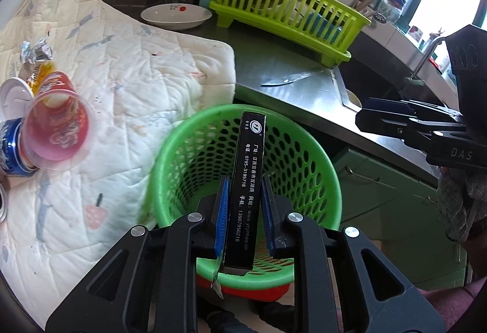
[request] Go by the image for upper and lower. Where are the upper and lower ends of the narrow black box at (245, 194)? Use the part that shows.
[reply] (252, 112) and (237, 275)
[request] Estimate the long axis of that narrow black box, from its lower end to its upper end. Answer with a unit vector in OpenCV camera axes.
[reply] (0.09, -0.93, 0.35)
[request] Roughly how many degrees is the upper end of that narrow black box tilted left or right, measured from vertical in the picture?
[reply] right by 5°
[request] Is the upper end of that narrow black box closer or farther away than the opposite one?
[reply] farther away
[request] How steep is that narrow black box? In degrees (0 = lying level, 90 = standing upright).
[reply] 6°
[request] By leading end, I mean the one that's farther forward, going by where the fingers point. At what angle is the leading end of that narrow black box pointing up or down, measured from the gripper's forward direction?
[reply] up by 44°
